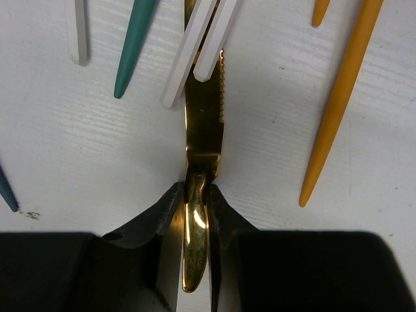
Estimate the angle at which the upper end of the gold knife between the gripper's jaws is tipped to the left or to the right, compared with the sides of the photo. right by 4 deg
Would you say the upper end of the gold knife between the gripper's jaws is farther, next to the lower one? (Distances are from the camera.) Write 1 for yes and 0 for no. 0
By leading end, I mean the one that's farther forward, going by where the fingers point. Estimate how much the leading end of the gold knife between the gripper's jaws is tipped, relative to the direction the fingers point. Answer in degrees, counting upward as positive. 63
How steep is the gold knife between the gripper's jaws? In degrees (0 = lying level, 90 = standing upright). 4 deg
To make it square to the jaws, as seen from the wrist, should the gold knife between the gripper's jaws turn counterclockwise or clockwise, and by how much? turn it CCW by 4 deg
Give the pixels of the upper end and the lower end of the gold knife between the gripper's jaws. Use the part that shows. 208,49 and 192,292
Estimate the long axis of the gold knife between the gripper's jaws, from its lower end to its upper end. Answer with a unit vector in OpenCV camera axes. x=0.07, y=-0.92, z=-0.39
